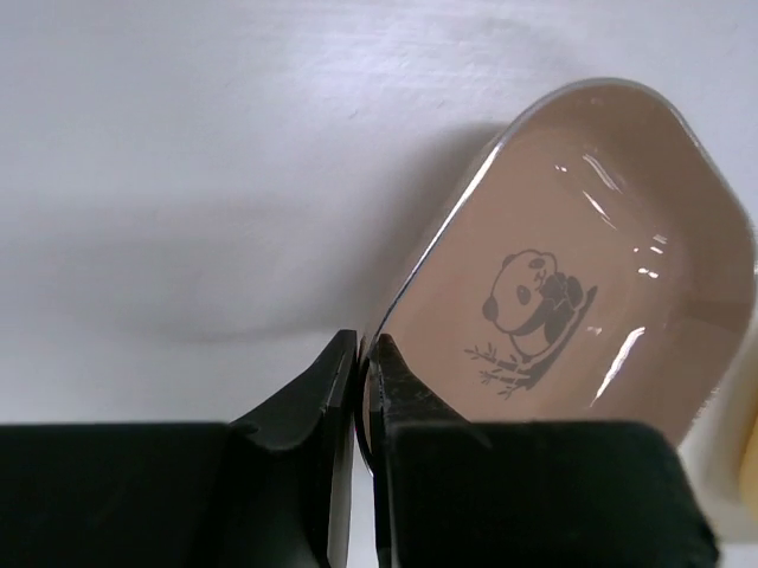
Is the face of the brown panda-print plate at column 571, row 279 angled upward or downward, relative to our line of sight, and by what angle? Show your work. Normal (right, down, forward): [0.15, 0.32, -0.94]
Result: 21° down
